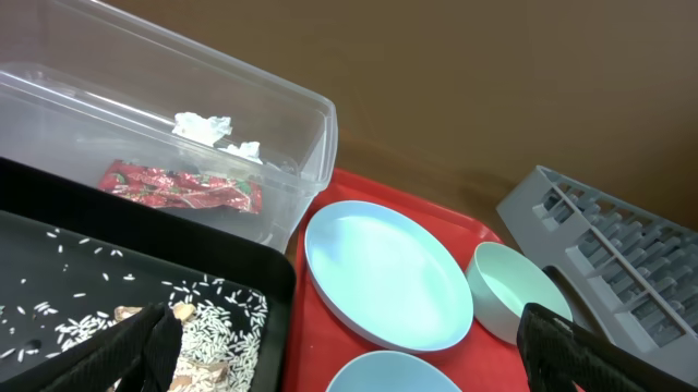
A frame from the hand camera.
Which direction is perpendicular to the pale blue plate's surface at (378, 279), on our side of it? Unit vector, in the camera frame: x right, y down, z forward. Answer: [0.40, -0.75, -0.53]
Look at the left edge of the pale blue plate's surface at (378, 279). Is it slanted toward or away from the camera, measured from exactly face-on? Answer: toward
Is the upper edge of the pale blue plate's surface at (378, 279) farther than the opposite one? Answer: yes
